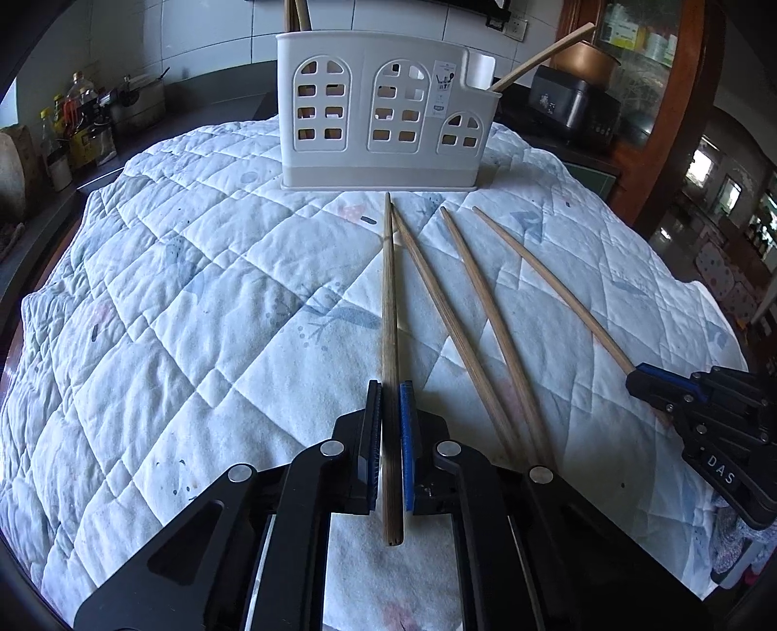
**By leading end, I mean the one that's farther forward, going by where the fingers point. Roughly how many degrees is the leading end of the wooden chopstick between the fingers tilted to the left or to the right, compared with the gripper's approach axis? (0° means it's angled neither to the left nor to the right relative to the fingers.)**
1 deg left

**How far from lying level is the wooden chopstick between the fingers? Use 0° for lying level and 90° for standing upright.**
1 deg

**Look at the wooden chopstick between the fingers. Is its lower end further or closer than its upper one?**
closer

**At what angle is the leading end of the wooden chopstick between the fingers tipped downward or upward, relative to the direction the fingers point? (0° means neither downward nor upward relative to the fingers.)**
35 deg up

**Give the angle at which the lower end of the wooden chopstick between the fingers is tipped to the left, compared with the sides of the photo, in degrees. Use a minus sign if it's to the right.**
-1

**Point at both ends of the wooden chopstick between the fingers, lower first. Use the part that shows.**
<393, 545> and <387, 192>

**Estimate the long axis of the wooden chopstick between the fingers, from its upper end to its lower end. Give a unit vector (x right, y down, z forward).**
[0.01, 0.77, -0.64]

